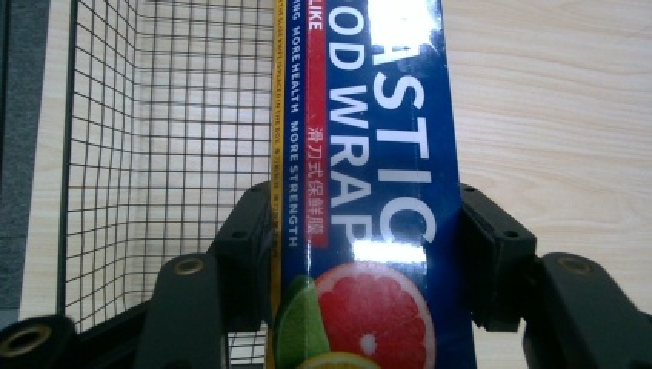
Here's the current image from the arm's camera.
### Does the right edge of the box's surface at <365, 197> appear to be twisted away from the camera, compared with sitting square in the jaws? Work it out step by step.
Normal (right, down, forward): (0.15, -0.25, -0.96)
Line between the fingertips: (1.00, 0.00, 0.00)
Result: Yes

